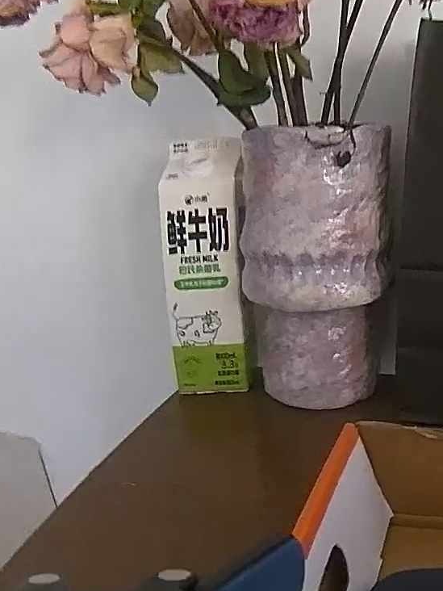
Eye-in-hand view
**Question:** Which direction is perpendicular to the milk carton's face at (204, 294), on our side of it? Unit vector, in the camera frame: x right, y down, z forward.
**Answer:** [-0.21, 0.25, -0.95]

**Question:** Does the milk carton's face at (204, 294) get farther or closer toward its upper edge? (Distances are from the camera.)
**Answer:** closer

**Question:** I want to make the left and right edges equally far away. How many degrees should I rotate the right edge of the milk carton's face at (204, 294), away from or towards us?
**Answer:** turn it away from us by 14°

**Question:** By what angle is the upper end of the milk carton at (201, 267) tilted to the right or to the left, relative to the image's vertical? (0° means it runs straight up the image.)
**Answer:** to the left by 4°

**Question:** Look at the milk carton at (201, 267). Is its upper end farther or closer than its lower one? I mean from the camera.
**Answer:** closer

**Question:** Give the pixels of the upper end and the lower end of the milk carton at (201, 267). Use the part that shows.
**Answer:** (198, 139) and (214, 394)

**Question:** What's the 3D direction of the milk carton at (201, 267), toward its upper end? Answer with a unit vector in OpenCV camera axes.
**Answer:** [-0.09, -0.97, -0.22]

